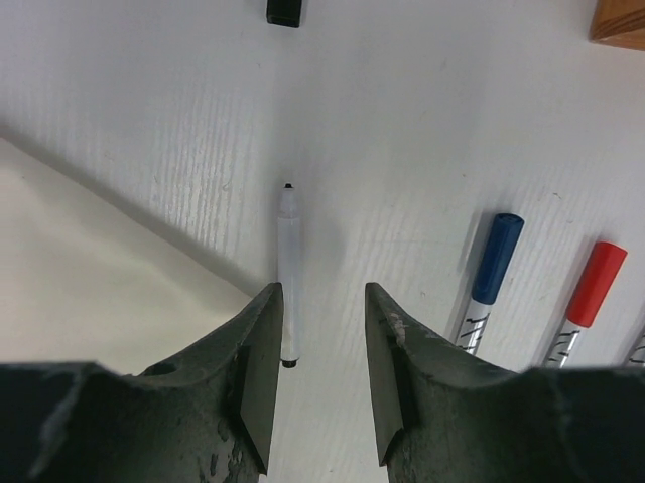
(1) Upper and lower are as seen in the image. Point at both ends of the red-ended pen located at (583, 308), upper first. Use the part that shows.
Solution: (615, 245) and (551, 369)
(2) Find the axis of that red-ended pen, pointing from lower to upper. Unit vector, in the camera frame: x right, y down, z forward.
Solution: [0.28, -0.92, -0.27]
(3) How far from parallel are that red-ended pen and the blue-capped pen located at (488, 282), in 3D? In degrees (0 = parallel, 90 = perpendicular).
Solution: 5 degrees
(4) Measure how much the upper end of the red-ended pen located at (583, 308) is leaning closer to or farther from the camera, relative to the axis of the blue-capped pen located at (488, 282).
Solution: 3 degrees farther
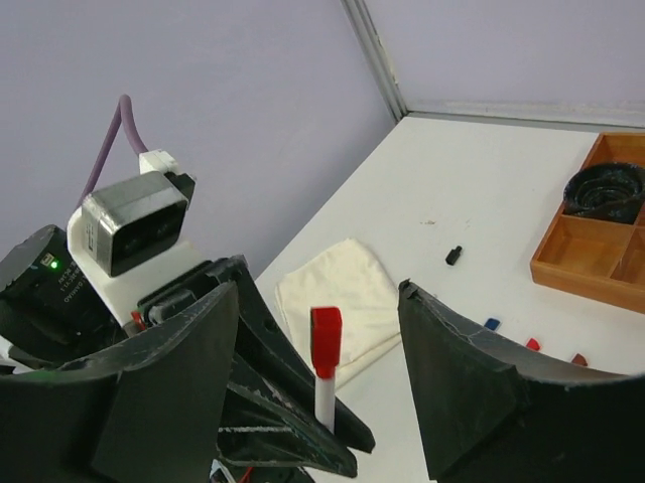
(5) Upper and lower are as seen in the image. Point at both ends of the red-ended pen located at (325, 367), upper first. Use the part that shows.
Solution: (326, 307) and (325, 432)
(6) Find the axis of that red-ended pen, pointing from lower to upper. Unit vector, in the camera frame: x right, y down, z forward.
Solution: [0.00, -0.86, -0.51]
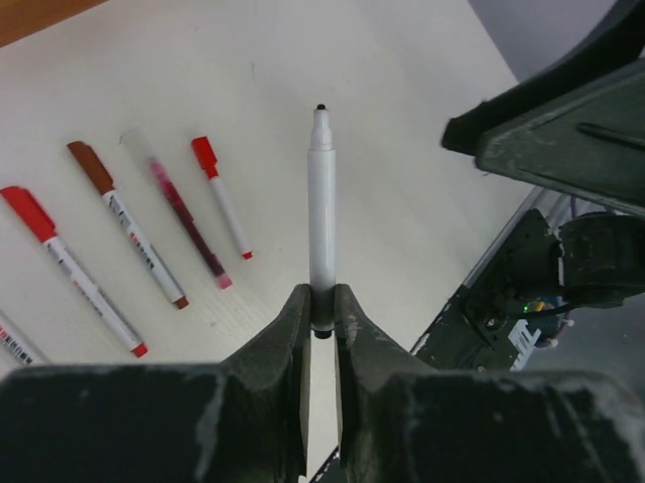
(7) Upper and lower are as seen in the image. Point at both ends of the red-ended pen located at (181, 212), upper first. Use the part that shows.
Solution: (132, 130) and (227, 287)
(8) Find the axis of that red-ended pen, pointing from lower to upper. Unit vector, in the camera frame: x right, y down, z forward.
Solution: [-0.51, -0.86, -0.04]
